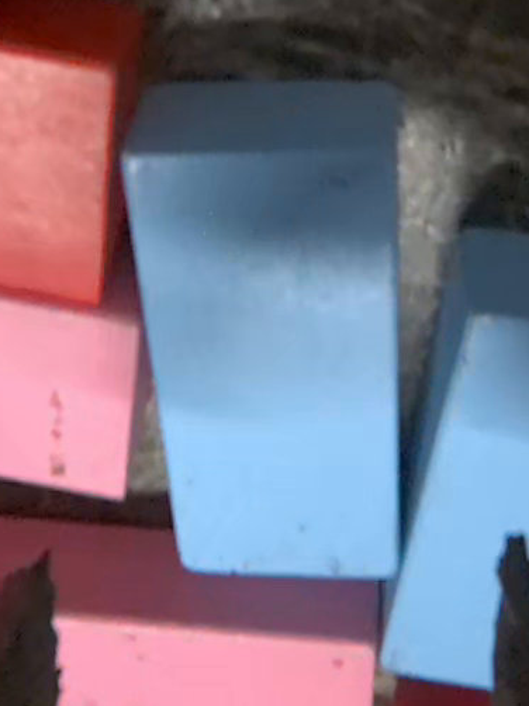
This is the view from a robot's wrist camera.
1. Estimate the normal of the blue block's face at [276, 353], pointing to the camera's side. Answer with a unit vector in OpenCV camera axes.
(-0.09, 0.68, -0.73)
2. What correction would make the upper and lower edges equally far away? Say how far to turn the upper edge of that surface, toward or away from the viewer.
turn it away from the viewer by 43 degrees
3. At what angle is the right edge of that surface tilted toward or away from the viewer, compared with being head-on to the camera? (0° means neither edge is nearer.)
toward by 6 degrees
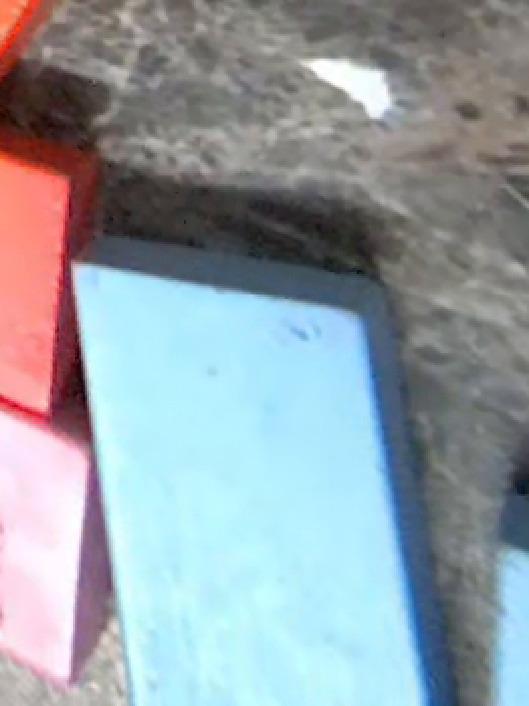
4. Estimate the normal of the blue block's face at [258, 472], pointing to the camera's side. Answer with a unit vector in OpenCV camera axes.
(-0.20, 0.28, -0.94)
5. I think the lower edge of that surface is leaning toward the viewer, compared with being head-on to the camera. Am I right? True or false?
false
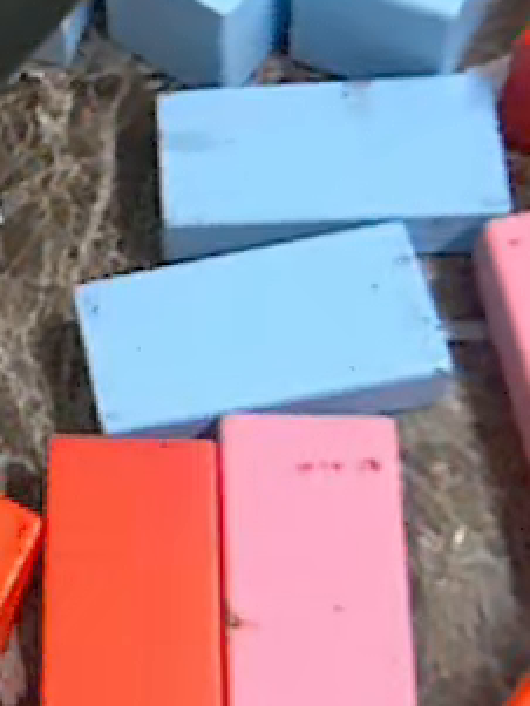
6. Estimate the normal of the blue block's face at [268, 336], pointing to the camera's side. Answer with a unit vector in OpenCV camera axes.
(0.04, -0.42, -0.91)
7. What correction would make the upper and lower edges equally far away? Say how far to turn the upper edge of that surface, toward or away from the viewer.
turn it toward the viewer by 25 degrees
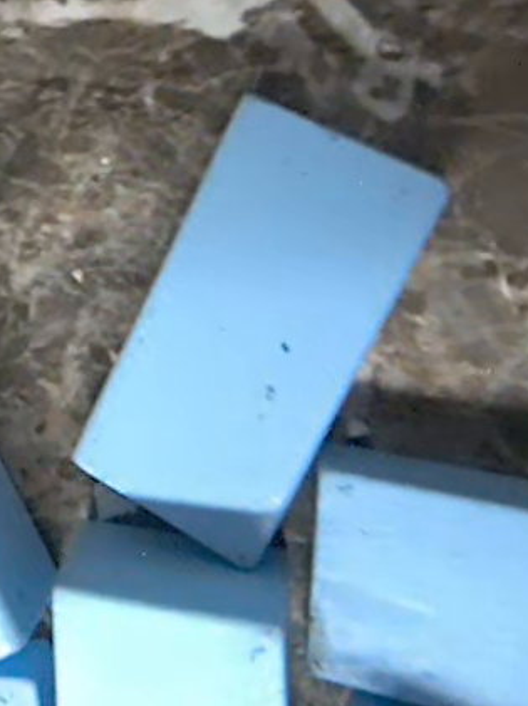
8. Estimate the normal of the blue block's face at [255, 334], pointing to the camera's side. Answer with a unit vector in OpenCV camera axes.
(-0.02, 0.22, -0.97)
